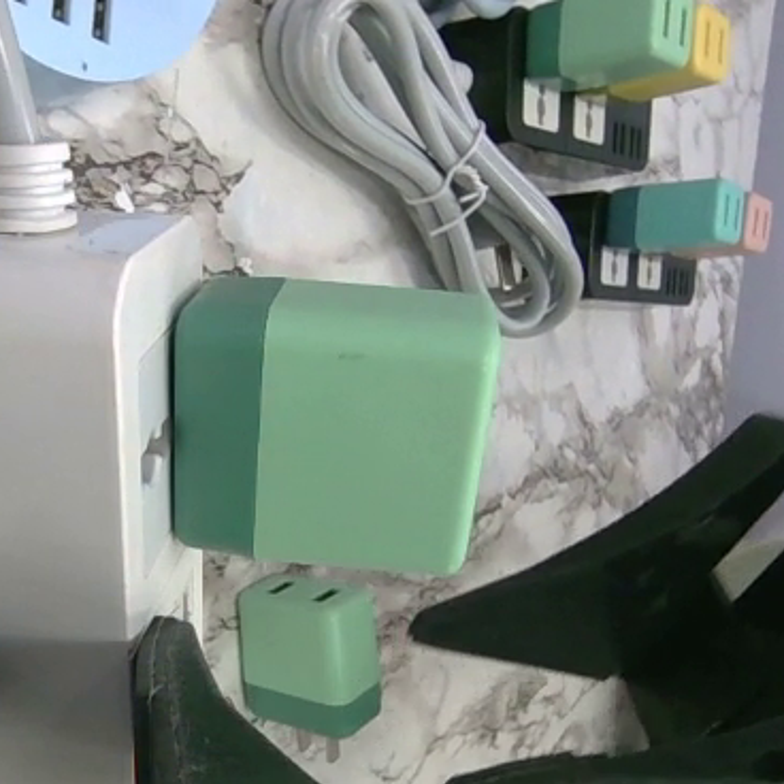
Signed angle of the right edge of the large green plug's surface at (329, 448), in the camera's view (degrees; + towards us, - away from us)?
0
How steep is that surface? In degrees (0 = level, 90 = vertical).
58 deg
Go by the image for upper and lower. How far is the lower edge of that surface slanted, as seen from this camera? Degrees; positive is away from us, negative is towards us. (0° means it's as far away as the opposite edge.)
22
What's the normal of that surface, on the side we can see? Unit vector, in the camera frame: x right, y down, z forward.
x=0.05, y=0.32, z=-0.95
